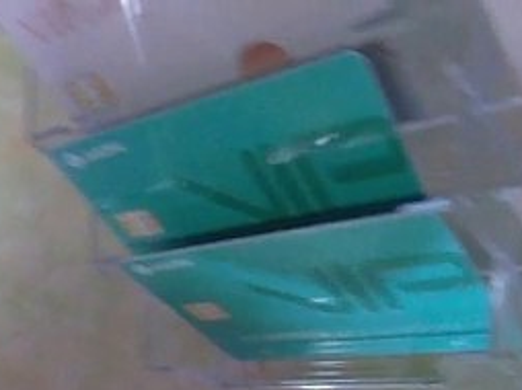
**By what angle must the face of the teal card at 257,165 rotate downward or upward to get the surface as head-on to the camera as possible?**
turn it up by 45 degrees

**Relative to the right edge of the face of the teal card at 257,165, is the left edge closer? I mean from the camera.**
no

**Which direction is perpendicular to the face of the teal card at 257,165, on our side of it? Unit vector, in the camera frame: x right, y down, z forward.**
[-0.34, 0.69, -0.64]

